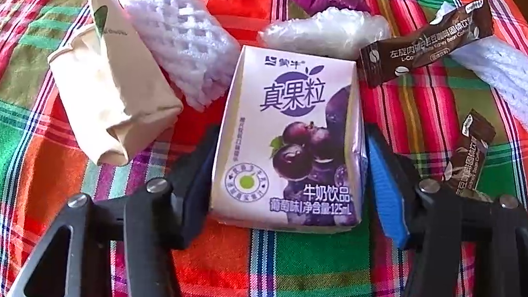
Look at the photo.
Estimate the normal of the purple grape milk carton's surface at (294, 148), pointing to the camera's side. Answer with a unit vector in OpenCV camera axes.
[0.07, -0.35, -0.94]
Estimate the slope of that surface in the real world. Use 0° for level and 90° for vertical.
1°.
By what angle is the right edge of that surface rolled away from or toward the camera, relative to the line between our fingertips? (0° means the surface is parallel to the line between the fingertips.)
8° away.
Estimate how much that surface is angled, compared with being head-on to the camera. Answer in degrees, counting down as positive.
-21
